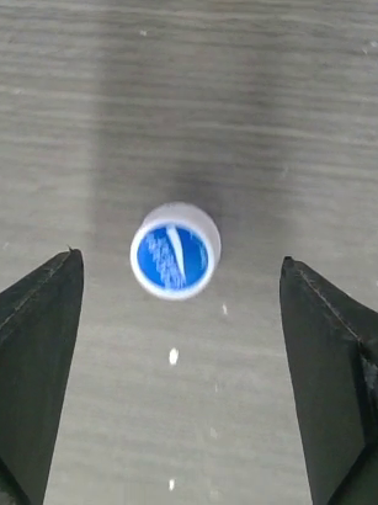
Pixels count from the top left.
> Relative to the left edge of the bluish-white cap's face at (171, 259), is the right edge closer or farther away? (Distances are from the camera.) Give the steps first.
Normal (right, down, forward): x=-0.15, y=0.33, z=-0.93
Result: Closer.
